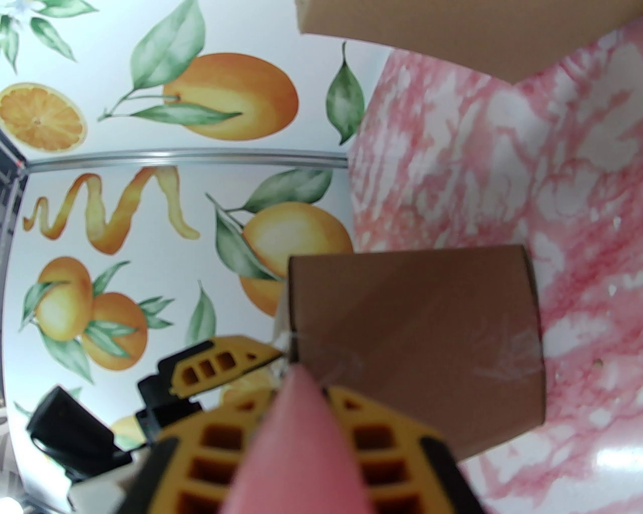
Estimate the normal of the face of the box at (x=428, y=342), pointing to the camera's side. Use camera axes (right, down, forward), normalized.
(0.17, -0.34, -0.92)
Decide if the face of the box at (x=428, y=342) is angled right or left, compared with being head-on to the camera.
Right
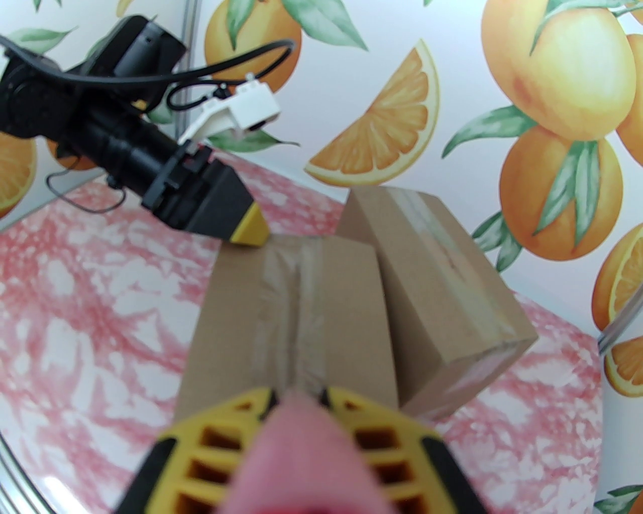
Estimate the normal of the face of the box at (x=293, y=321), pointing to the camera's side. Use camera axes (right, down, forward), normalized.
(0.22, -0.76, -0.61)
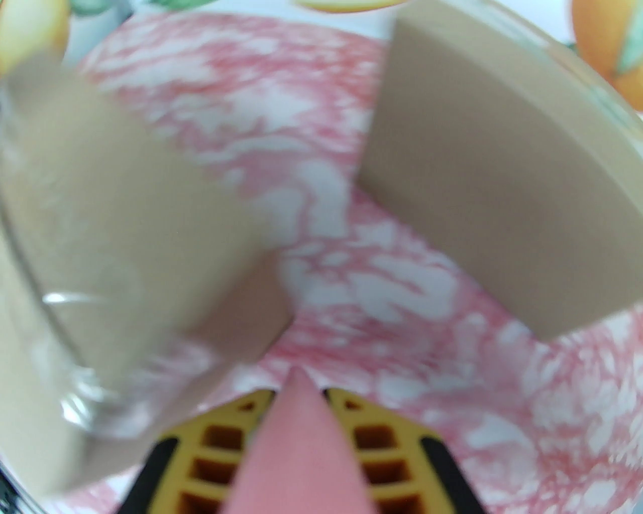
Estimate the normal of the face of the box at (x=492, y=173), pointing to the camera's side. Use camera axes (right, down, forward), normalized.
(-0.65, 0.69, -0.31)
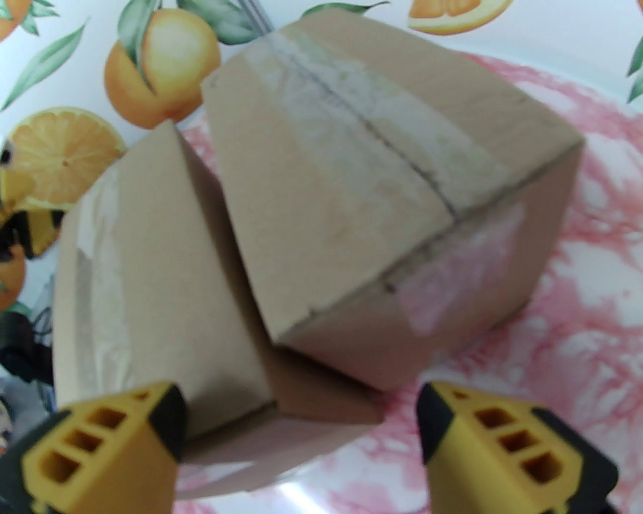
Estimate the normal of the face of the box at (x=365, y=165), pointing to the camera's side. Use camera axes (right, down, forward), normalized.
(-0.40, -0.44, -0.80)
